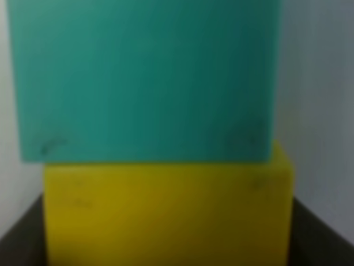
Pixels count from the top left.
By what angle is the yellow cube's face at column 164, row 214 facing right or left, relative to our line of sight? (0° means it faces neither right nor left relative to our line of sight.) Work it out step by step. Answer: Normal (right, down, forward): (0.06, 0.37, -0.93)
Result: 2 degrees right
